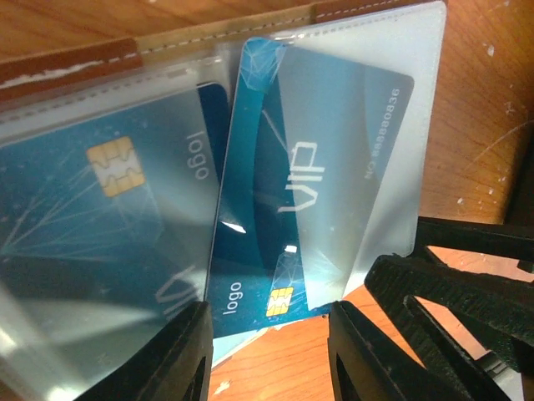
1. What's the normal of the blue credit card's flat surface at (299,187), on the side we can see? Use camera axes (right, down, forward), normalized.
(0.46, 0.41, -0.79)
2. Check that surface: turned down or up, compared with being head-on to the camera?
Down.
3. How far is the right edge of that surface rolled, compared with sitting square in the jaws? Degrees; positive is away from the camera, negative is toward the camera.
28
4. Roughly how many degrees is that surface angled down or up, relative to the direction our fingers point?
3° down.
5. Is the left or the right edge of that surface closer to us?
Left.
